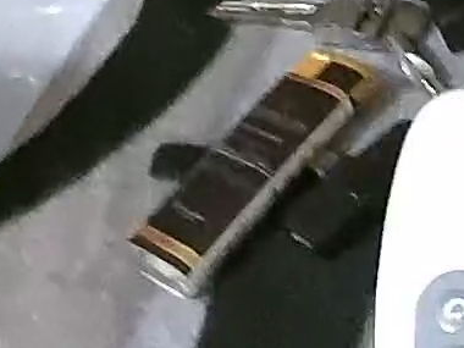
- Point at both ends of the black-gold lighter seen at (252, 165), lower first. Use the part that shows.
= (152, 280) and (357, 55)
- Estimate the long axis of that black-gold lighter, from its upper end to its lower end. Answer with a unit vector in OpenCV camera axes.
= (-0.62, 0.67, -0.41)
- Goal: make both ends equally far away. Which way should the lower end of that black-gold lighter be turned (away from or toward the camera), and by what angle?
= turn it away from the camera by 27 deg
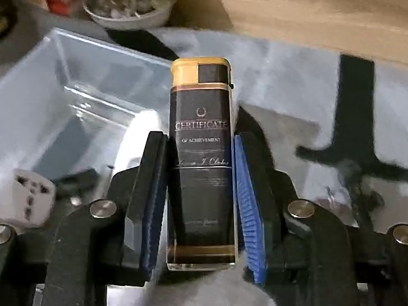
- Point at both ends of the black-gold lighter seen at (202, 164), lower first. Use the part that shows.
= (203, 270) and (200, 57)
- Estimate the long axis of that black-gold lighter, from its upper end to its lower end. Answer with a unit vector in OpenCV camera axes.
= (0.01, 0.99, -0.16)
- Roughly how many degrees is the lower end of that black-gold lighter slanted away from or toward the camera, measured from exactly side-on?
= toward by 8 deg
